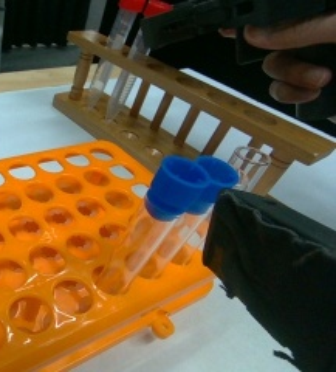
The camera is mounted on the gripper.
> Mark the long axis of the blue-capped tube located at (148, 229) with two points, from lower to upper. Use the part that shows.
(106, 293) and (192, 161)
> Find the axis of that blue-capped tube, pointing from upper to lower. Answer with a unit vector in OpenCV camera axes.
x=-0.39, y=0.68, z=0.62
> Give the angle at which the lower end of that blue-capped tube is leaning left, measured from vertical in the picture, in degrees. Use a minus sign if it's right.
33
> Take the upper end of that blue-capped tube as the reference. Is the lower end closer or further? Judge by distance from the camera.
Further.
